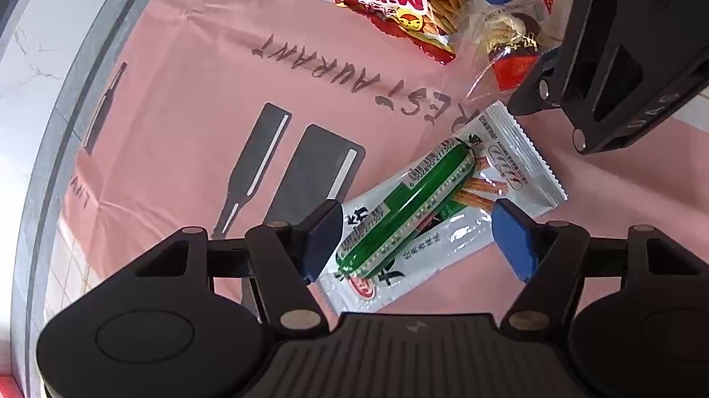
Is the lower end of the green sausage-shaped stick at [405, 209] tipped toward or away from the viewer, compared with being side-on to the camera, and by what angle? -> 3 degrees away from the viewer
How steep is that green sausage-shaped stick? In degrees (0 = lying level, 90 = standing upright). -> 3 degrees
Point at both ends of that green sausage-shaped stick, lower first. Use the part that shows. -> [342, 272] and [466, 144]
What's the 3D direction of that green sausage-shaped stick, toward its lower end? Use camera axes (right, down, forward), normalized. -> x=-0.69, y=0.71, z=0.13
